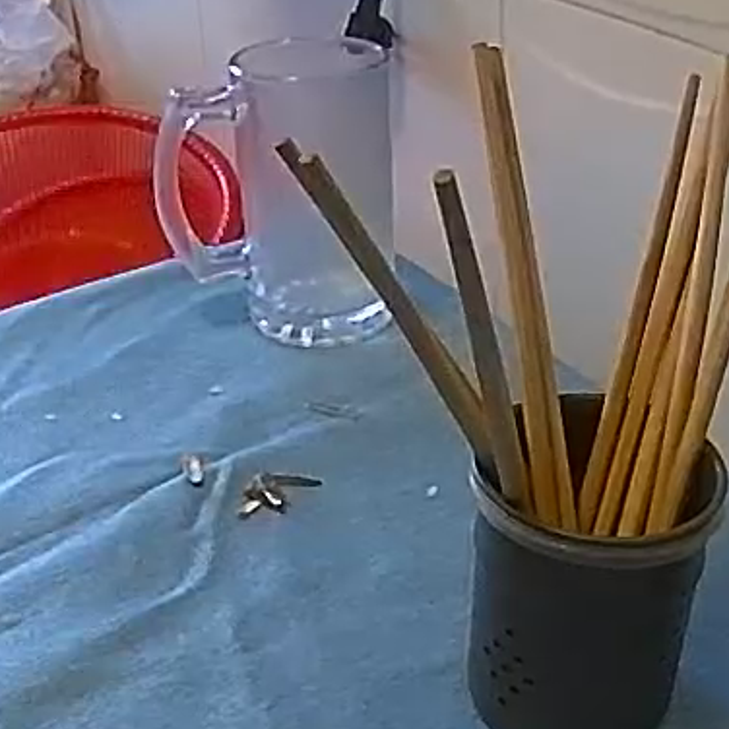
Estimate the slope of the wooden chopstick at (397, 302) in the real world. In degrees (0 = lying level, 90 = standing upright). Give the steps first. Ends: upper (288, 138); lower (503, 469)
Axis, lower to upper (right, down, forward): (-0.51, -0.76, -0.40)
Up: (-0.01, -0.86, -0.50)
Result: 60°
